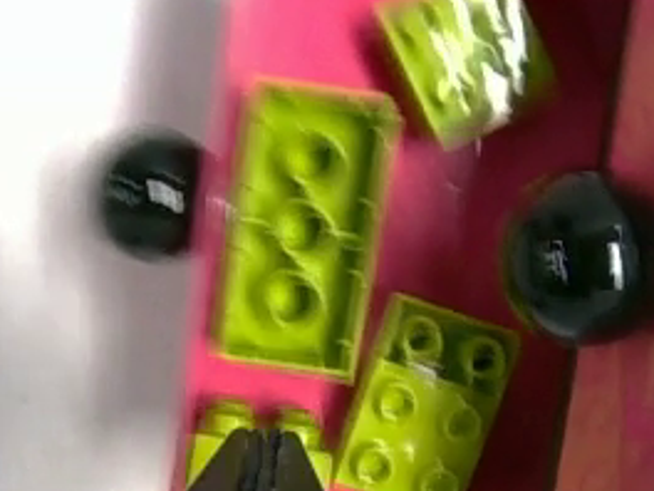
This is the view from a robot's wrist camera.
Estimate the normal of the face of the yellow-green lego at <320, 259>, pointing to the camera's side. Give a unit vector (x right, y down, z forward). (0.15, 0.03, -0.99)
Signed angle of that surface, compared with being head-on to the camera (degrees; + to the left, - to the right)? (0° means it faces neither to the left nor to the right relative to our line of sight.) -8
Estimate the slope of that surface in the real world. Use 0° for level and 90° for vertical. 1°
